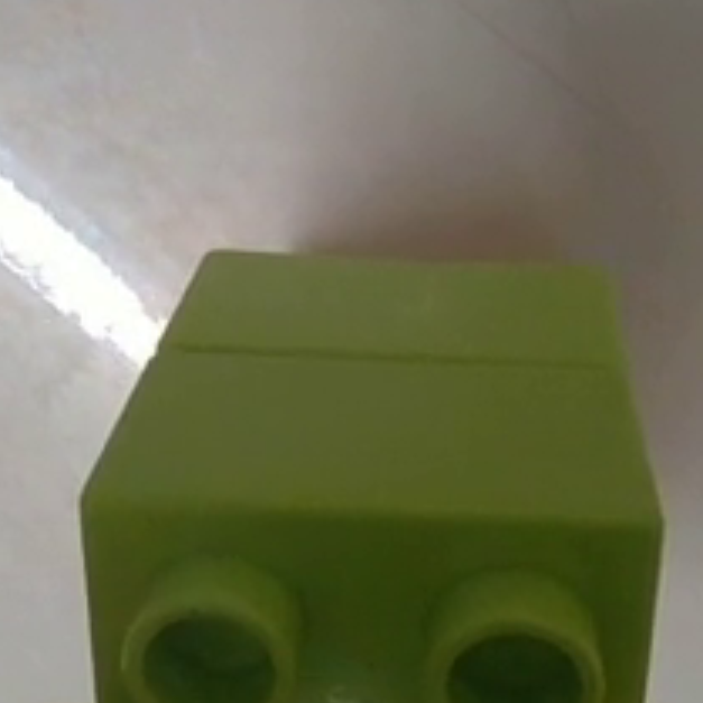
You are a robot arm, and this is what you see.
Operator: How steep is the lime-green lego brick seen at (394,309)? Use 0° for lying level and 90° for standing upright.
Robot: 3 degrees
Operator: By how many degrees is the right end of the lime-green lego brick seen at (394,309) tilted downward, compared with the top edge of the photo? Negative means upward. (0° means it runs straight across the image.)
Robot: 3
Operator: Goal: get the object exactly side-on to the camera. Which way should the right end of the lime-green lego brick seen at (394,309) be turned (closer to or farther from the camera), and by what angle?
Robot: turn it farther from the camera by 3 degrees
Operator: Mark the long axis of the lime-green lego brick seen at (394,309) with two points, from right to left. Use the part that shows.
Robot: (625,322) and (165,297)
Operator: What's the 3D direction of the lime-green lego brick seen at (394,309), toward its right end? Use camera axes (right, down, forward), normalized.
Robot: (0.99, 0.06, -0.08)
